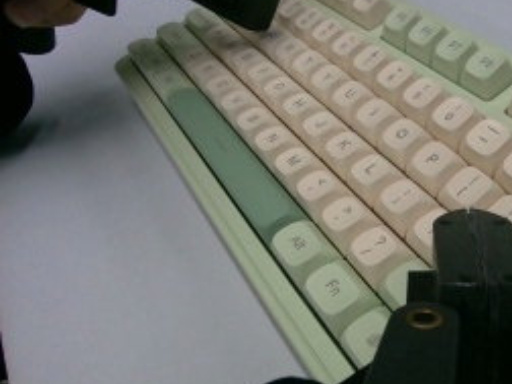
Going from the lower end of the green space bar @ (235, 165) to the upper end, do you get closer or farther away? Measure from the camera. Farther away
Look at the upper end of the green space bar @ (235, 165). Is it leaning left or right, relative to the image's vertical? Left
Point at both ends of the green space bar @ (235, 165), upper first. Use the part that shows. (177, 90) and (287, 231)
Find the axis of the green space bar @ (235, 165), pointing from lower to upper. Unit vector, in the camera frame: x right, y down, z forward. (-0.39, -0.53, 0.76)
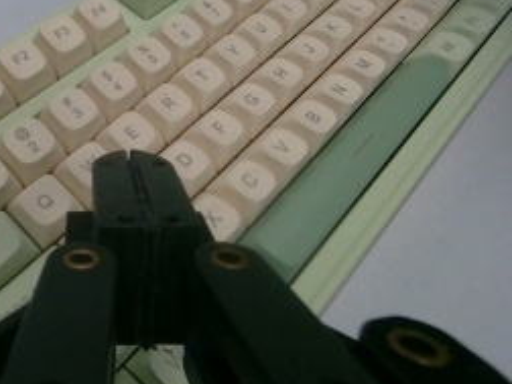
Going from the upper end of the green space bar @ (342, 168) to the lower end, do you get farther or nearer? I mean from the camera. Nearer
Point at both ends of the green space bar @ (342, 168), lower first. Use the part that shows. (264, 261) and (435, 58)
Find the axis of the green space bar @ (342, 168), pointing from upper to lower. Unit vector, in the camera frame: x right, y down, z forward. (-0.54, 0.61, -0.58)
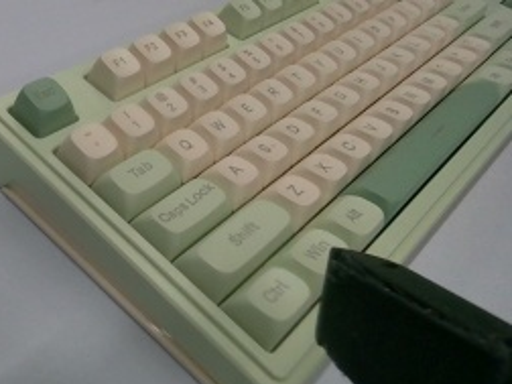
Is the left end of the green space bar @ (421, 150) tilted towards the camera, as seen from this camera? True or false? True
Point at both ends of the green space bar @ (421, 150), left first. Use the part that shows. (364, 207) and (491, 82)
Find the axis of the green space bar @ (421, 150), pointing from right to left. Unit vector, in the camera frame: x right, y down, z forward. (-0.52, 0.43, -0.74)
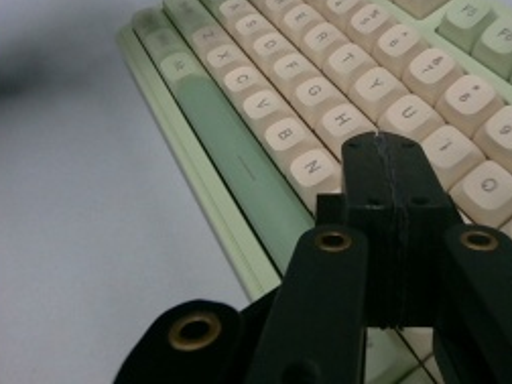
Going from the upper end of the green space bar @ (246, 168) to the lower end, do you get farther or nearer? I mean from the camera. Nearer
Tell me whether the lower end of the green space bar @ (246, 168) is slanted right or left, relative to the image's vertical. Right
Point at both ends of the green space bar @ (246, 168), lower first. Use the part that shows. (303, 257) and (187, 77)
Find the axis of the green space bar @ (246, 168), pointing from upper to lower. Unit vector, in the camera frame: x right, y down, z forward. (0.43, 0.68, -0.59)
